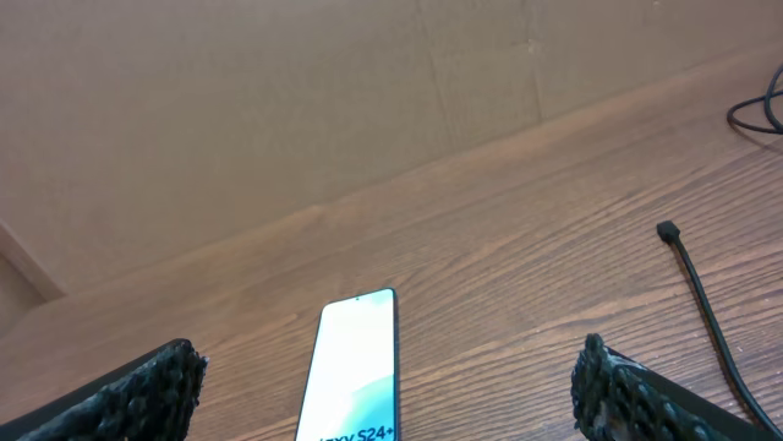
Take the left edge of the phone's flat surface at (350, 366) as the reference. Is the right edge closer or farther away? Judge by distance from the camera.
closer
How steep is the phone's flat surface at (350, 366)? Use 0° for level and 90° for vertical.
0°
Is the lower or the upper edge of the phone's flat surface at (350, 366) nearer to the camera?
lower
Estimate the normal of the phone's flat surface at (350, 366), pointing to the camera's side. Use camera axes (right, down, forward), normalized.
x=-0.31, y=-0.82, z=-0.48
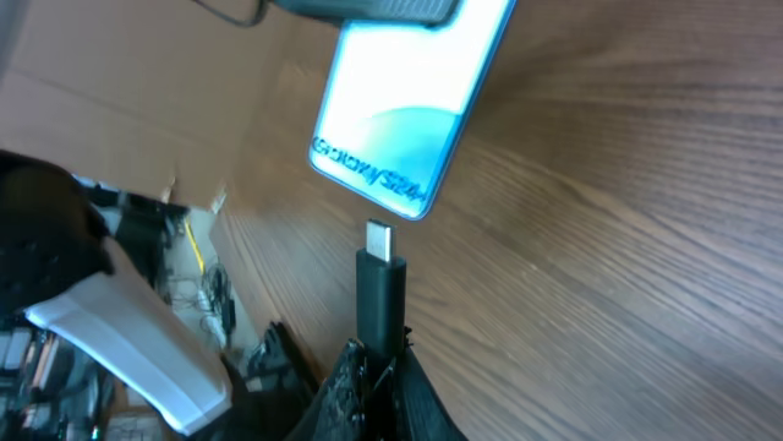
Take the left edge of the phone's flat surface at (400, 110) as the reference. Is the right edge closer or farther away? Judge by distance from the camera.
closer
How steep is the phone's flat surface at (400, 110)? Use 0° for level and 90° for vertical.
28°
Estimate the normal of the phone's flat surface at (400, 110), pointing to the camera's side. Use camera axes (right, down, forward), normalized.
x=-0.46, y=0.16, z=-0.88
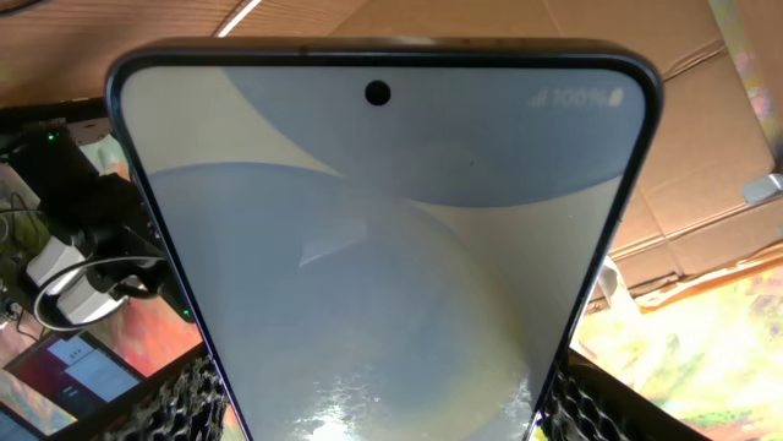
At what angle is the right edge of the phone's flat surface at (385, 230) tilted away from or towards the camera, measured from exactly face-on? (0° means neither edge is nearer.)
towards by 3°
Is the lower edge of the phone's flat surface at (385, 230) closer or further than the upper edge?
further
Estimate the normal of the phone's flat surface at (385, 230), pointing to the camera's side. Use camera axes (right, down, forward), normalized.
x=-0.03, y=0.52, z=-0.86
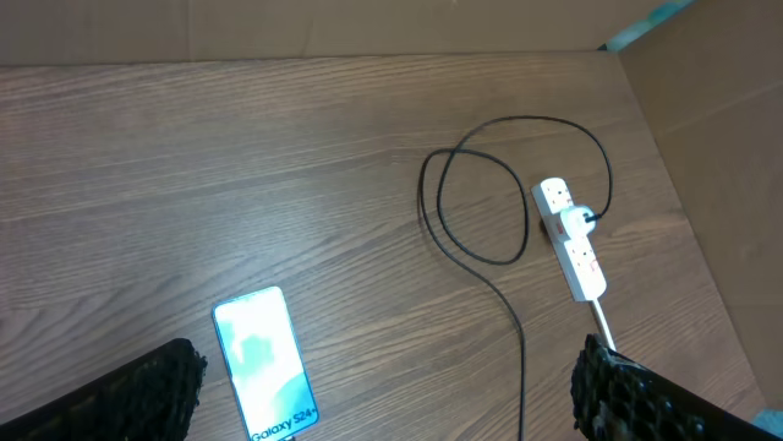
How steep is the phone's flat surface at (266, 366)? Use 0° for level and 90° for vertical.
1°
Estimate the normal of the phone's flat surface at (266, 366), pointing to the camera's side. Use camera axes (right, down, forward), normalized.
x=0.40, y=-0.25, z=-0.88
